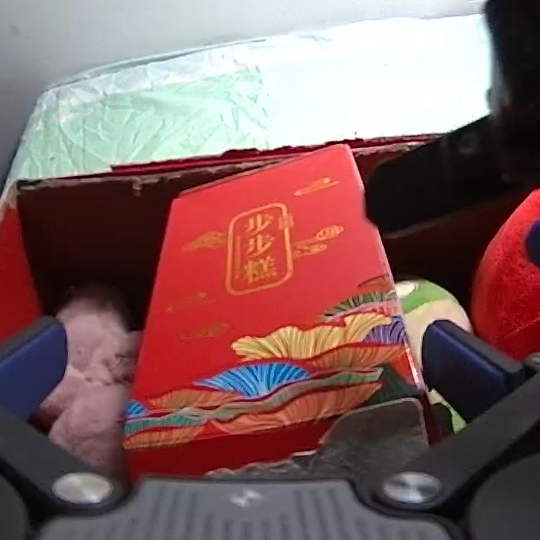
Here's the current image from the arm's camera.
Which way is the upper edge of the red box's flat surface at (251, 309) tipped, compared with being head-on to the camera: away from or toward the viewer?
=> Away.
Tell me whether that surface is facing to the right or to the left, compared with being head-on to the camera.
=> Left.
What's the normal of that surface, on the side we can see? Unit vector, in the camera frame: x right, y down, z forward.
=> [-0.27, -0.70, -0.66]
